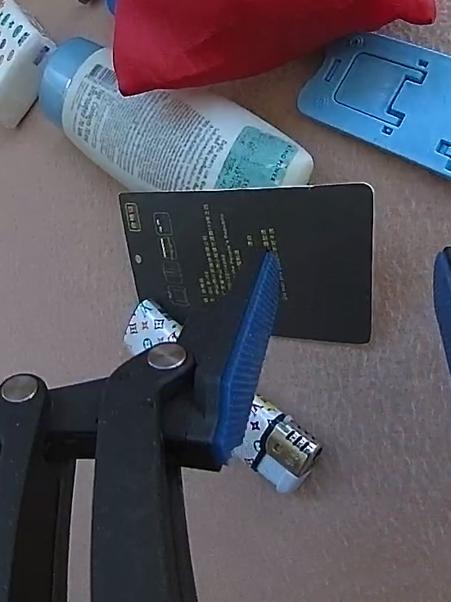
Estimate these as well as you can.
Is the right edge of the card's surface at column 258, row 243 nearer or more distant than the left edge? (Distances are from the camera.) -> Nearer
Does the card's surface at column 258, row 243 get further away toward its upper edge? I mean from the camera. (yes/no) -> No
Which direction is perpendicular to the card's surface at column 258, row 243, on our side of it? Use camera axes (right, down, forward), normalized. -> [-0.58, 0.41, -0.70]
